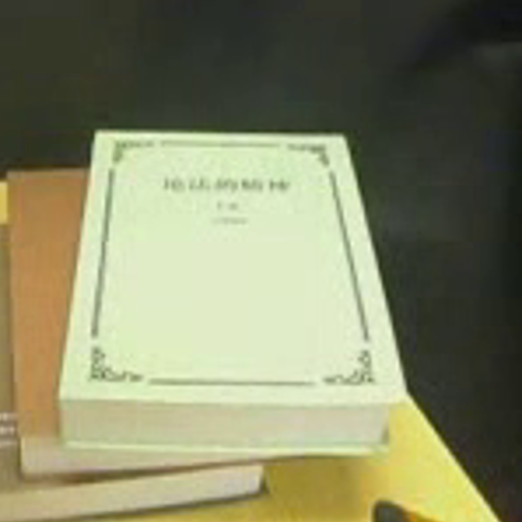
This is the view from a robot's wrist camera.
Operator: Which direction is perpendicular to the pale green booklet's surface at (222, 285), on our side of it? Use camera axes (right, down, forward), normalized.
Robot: x=0.01, y=-0.74, z=-0.67
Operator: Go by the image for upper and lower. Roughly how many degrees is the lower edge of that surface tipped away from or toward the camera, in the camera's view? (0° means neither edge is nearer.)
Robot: 47° toward the camera
